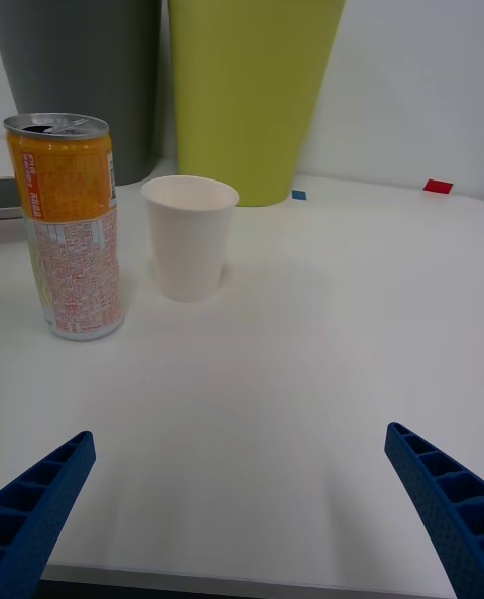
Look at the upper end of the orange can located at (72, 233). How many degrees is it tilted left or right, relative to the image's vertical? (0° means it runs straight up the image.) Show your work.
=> Ends: upper (53, 113); lower (89, 339)
Result: left by 9 deg
